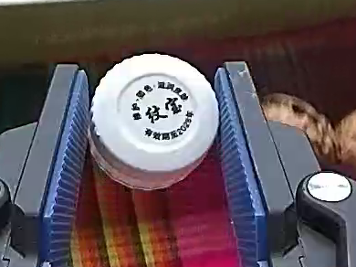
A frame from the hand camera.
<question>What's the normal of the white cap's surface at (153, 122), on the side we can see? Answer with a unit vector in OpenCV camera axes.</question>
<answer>(0.12, -0.21, -0.97)</answer>
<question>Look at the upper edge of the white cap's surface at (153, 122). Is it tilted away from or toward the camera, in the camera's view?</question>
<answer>Away from the camera.</answer>
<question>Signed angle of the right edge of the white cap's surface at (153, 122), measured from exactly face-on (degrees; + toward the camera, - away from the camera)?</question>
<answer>-5</answer>
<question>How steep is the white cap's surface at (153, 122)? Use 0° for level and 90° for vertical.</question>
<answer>10 degrees.</answer>
